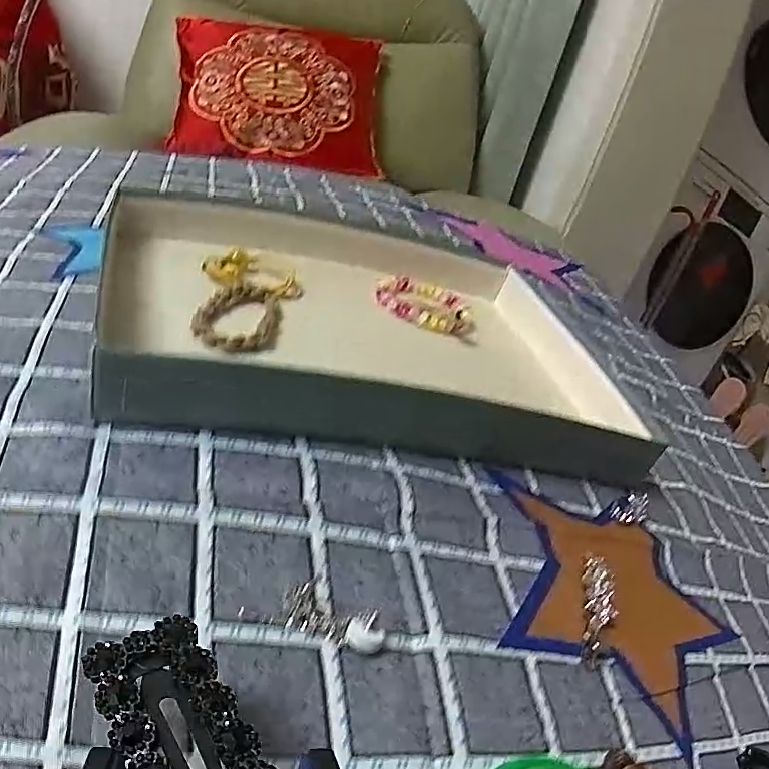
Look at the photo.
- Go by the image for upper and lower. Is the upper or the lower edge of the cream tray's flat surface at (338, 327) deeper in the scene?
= The upper edge.
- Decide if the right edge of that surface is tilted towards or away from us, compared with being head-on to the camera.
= Away from us.
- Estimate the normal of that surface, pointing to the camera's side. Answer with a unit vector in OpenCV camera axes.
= (0.35, -0.80, -0.50)
